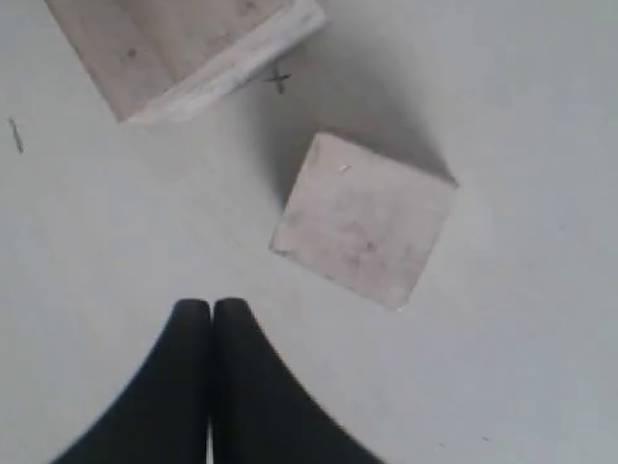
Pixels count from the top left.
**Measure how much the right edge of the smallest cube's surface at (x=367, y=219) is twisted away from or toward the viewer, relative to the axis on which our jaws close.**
toward by 16 degrees

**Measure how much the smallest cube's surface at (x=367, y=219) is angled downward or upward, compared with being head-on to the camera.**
down by 9 degrees

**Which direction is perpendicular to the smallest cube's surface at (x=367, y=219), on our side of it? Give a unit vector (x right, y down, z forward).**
(-0.10, 0.17, -0.98)

